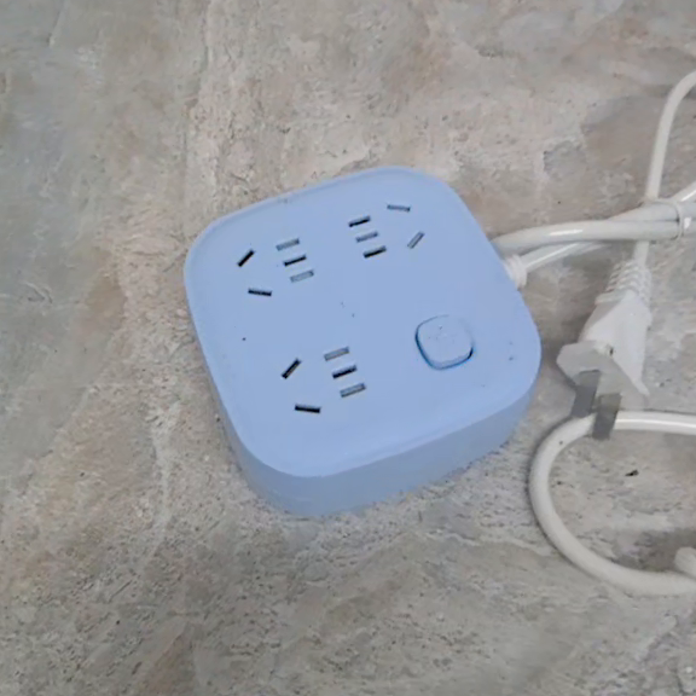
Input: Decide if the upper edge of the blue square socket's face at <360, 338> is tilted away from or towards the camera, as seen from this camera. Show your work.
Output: Normal (right, down, forward): [0.02, -0.54, -0.84]
Result: away
